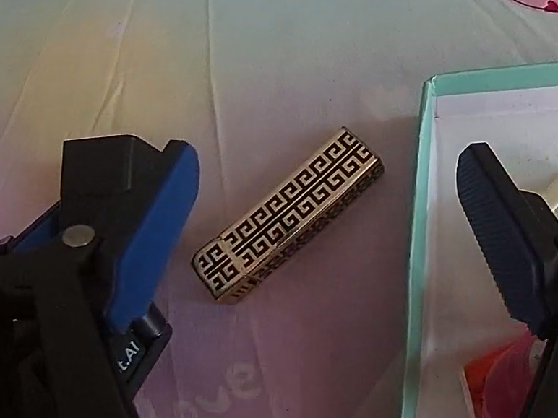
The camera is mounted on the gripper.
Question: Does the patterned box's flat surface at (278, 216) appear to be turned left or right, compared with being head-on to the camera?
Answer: left

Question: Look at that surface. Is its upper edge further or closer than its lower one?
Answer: further

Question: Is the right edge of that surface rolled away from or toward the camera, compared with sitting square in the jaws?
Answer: toward the camera

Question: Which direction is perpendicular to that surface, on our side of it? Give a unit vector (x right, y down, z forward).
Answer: x=-0.32, y=-0.26, z=-0.91

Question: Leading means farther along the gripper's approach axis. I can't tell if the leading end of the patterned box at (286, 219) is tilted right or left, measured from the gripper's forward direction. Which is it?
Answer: right

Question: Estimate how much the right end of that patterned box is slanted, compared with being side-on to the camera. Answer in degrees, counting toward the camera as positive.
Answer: 4

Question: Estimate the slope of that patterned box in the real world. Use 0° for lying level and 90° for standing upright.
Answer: 2 deg

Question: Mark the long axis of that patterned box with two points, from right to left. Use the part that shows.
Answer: (366, 146) and (205, 287)

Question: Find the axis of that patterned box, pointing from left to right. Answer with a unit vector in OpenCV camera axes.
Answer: x=0.74, y=-0.67, z=-0.07

